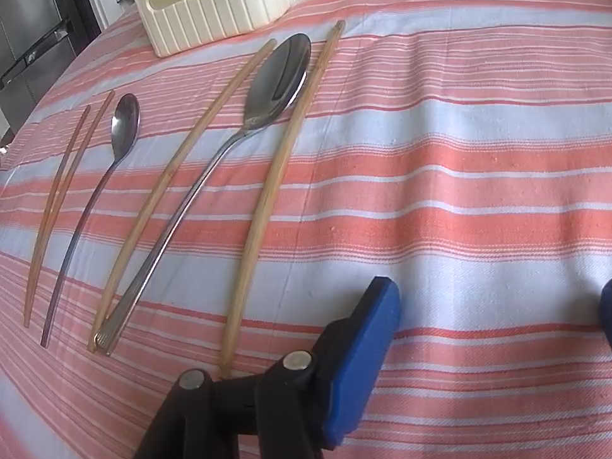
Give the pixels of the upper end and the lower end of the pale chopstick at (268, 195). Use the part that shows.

(344, 20) and (225, 378)

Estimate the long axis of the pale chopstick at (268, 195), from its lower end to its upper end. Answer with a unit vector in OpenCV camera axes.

(0.21, -0.83, 0.51)

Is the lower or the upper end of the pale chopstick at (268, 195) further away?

Upper

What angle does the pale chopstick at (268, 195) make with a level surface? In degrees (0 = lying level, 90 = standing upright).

0 degrees

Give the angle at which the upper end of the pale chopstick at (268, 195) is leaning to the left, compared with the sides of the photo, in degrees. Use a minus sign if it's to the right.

-18

